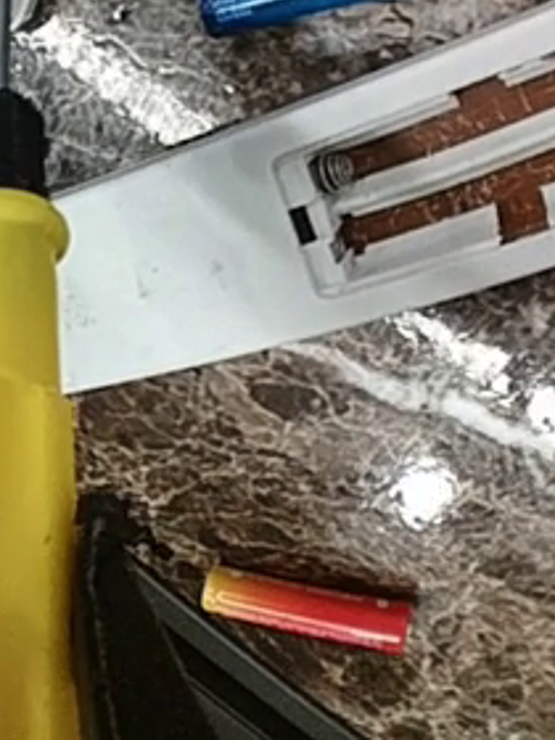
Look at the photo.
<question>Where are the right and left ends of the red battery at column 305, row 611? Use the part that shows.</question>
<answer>column 409, row 629 and column 203, row 589</answer>
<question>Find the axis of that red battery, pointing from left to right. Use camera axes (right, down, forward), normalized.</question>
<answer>[0.96, 0.14, -0.24]</answer>
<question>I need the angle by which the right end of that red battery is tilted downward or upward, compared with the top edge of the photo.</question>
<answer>down by 11°</answer>
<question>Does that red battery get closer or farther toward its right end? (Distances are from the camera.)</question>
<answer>closer</answer>
